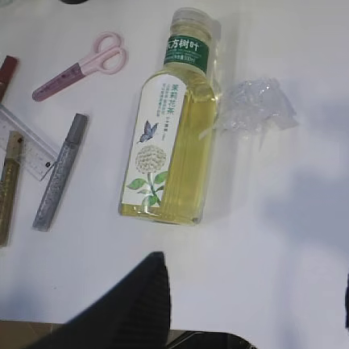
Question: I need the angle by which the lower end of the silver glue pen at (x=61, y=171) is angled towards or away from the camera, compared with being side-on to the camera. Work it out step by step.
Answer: Ends: lower (x=40, y=230); upper (x=82, y=114)
Axis, upper to lower (right, down, forward): x=-0.30, y=0.95, z=-0.07
Result: 0 degrees

